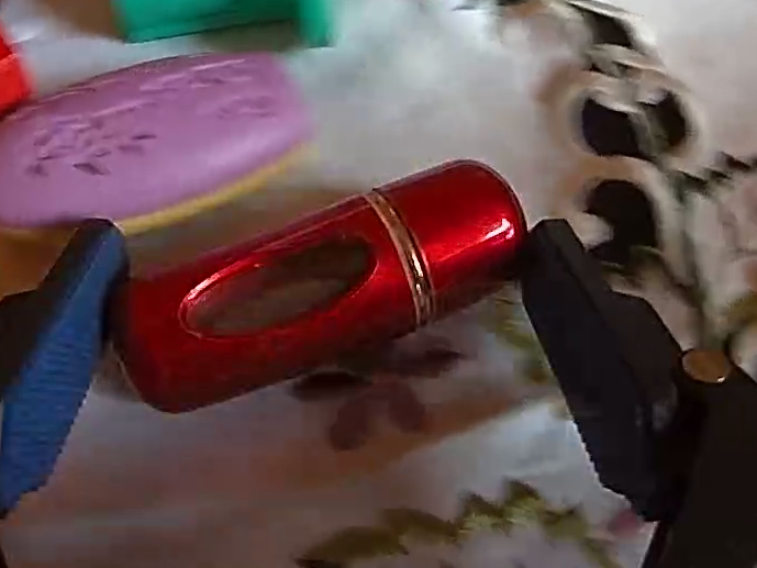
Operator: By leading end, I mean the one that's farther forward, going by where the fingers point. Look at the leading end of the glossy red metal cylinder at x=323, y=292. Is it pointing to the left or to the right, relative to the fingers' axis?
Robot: right
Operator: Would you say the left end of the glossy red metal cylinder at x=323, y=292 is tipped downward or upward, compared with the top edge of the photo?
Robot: down
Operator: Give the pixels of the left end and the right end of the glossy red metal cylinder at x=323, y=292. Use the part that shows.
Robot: x=123, y=362 and x=519, y=207
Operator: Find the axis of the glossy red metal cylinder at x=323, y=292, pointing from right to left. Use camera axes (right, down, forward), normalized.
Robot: [-0.91, 0.39, -0.13]
